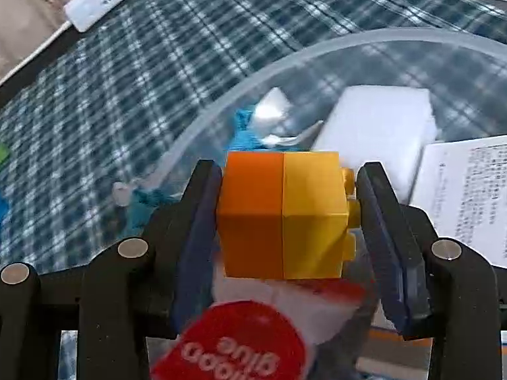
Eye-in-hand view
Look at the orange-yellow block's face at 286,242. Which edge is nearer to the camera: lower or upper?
Upper.
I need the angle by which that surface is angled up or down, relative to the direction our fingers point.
4 degrees down.
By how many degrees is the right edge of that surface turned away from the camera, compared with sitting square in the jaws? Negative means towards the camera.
0
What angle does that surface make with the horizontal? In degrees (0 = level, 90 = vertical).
69 degrees.
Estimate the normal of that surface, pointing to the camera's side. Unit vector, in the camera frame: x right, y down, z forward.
(-0.08, 0.59, -0.81)
